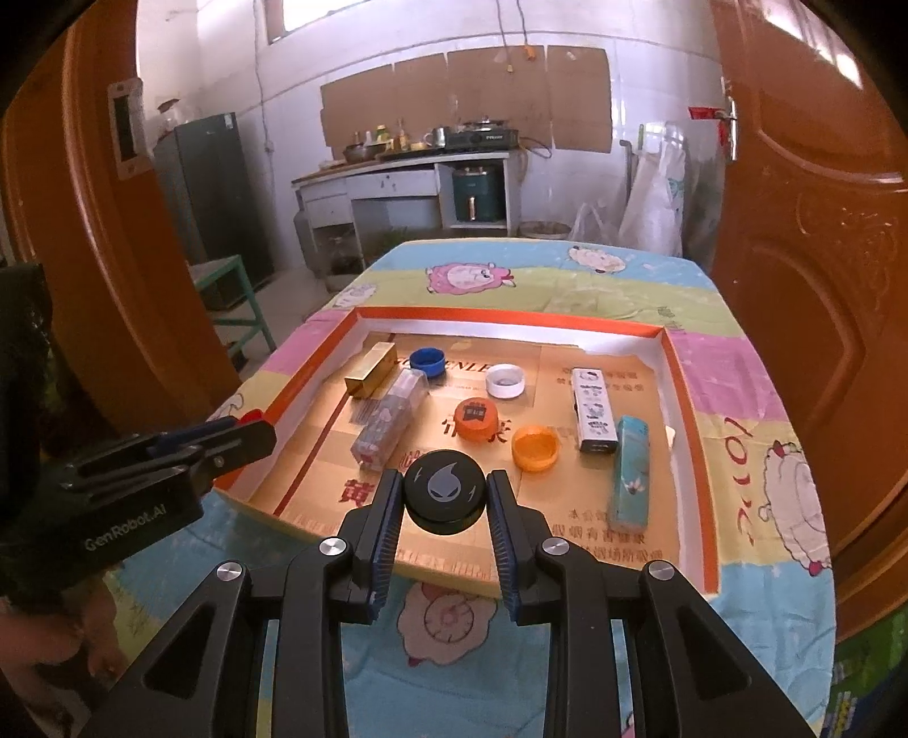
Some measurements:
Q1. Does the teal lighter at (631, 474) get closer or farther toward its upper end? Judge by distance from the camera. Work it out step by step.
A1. Ends: upper (635, 415); lower (625, 532)
Axis, lower to upper (right, down, forward): (0.37, -0.64, 0.68)
Result: Farther.

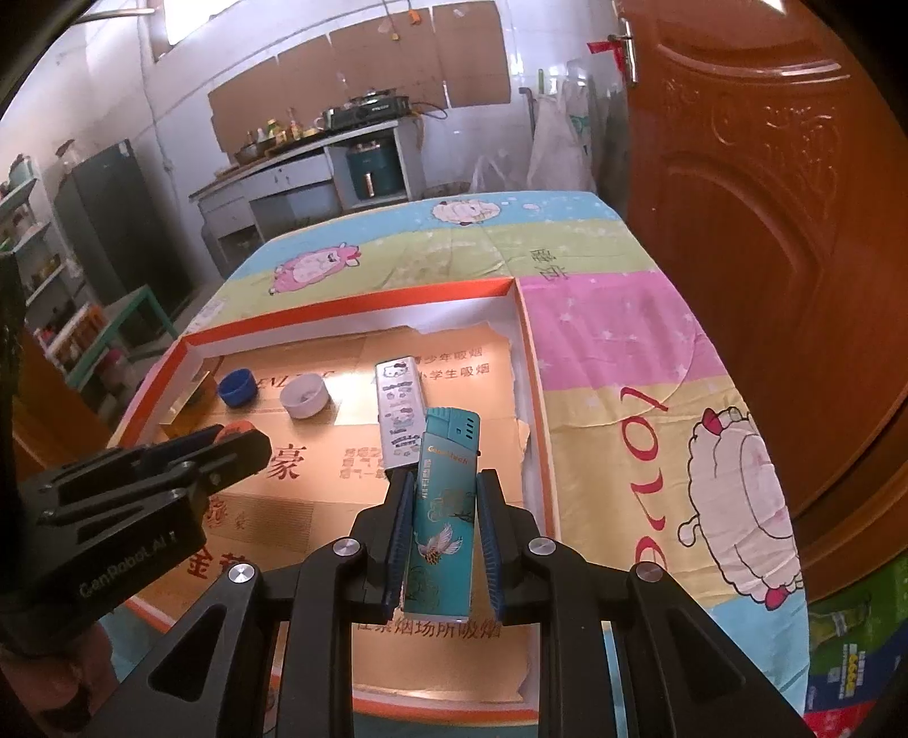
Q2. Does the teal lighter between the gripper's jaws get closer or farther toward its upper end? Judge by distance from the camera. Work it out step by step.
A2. Ends: upper (450, 408); lower (438, 619)
Axis, lower to upper (right, down, forward): (0.04, -0.76, 0.65)
Result: Farther.

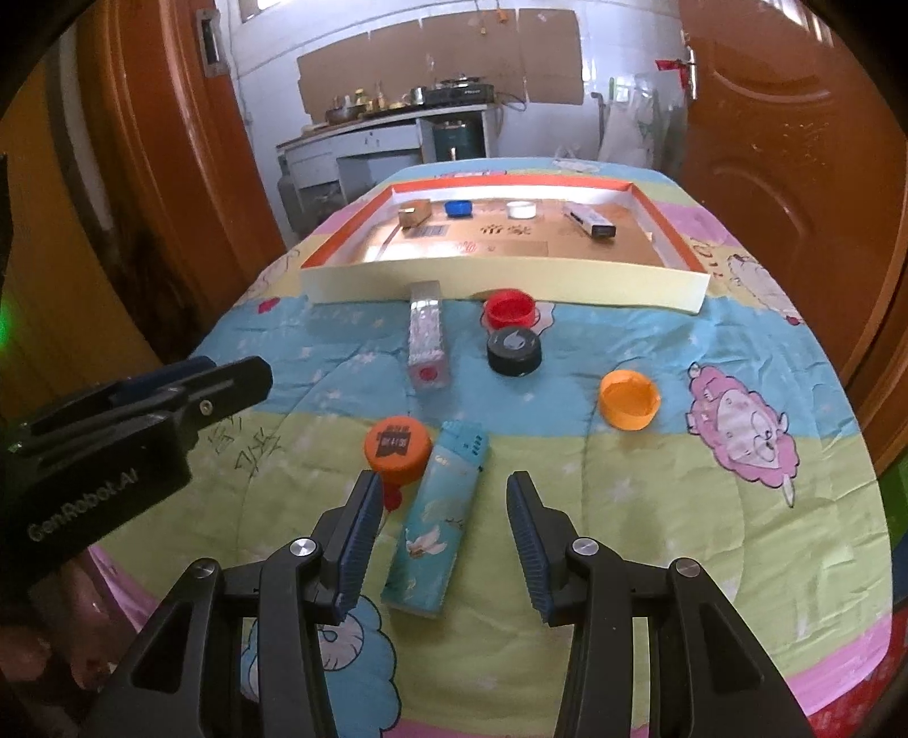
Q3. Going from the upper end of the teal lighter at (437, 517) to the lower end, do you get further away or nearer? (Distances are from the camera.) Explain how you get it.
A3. Ends: lower (406, 611); upper (468, 421)
Axis, upper to lower (right, down, forward): (-0.26, 0.69, -0.67)
Result: Nearer.

